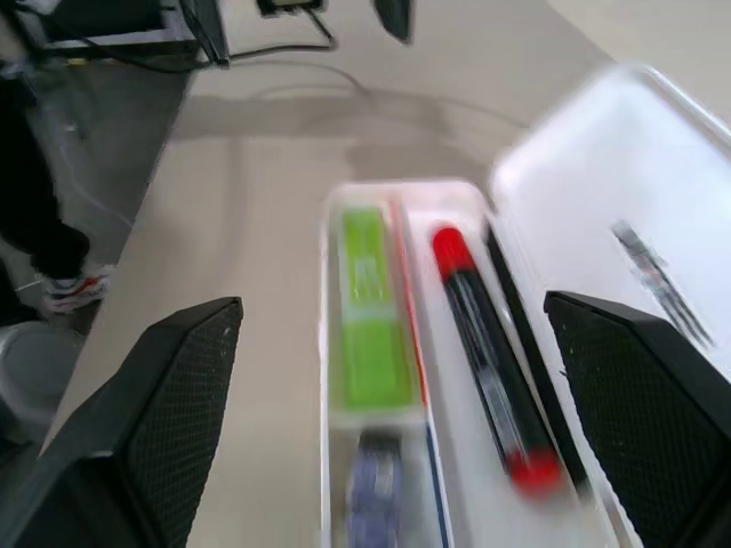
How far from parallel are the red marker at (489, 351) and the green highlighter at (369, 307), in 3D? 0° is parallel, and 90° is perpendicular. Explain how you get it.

Ends: upper (443, 227); lower (541, 493)
Axis, lower to upper (right, down, forward): [-0.12, -0.72, 0.68]
Other ends: upper (357, 208); lower (381, 409)
Other axis, lower to upper: [-0.09, -0.75, 0.66]
Result: 3 deg

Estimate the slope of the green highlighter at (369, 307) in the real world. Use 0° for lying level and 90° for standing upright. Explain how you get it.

Ends: lower (381, 409); upper (357, 208)
Axis, upper to lower (right, down, forward): [0.09, 0.75, -0.66]
Up: [-0.03, -0.67, -0.74]
Result: 1 deg

